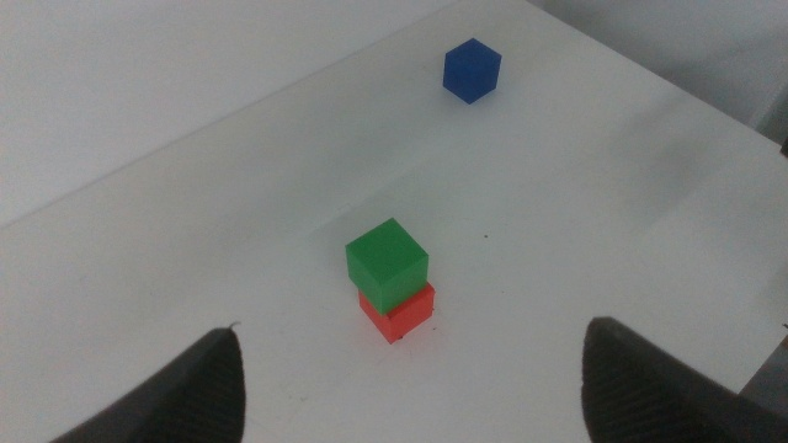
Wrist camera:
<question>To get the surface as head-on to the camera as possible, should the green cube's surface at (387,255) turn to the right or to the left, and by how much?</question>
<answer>Turn it to the right by 3 deg.</answer>
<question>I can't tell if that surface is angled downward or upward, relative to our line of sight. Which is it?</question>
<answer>Upward.</answer>
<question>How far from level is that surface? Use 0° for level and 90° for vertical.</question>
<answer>3 deg.</answer>
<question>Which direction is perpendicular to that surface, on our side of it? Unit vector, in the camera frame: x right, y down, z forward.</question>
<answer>x=-0.04, y=-0.55, z=-0.83</answer>
